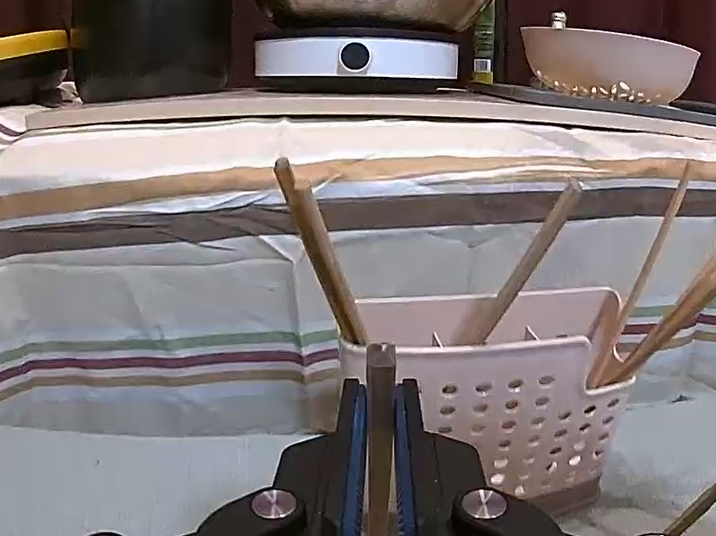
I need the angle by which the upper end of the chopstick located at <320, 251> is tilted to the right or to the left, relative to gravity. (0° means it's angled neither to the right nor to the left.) Left by 19 degrees.
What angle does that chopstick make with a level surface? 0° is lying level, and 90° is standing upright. 69 degrees.
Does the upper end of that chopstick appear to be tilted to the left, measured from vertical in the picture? Yes.
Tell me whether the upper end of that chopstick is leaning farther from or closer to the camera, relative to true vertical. Closer.
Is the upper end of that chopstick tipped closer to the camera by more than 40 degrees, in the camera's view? No.
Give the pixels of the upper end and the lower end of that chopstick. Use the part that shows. <281, 157> and <360, 345>
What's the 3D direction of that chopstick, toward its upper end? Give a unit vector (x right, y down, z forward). x=-0.31, y=-0.81, z=-0.50
